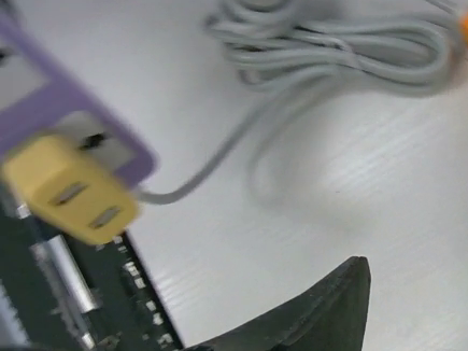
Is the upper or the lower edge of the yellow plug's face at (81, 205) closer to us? upper
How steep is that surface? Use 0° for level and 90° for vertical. 62°
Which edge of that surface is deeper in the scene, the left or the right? right
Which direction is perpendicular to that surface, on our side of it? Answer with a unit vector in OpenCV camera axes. x=0.37, y=0.34, z=-0.86
